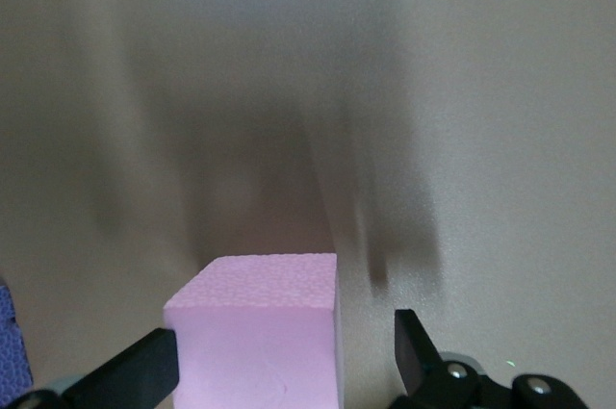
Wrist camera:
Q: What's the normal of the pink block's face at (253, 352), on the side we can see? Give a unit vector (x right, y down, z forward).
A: [-0.13, 0.14, -0.98]
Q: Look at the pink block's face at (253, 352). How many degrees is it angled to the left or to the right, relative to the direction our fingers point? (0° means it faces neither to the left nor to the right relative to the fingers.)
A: 8 degrees left
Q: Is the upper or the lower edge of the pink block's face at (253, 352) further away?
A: lower
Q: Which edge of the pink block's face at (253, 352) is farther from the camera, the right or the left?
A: left
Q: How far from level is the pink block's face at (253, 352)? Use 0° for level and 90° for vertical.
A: 2 degrees
